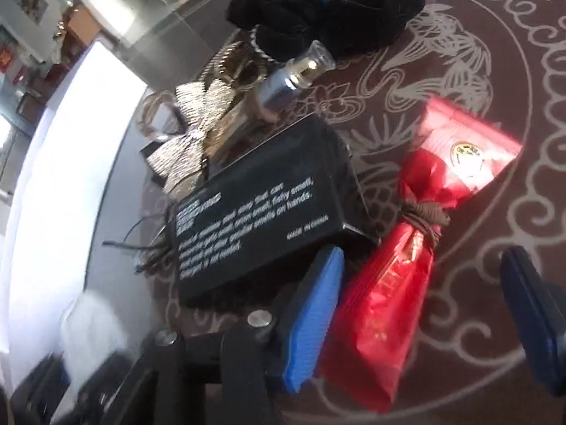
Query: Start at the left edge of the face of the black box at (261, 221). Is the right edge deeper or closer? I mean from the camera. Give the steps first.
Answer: Normal (right, down, forward): [-0.60, -0.31, -0.74]
Result: closer
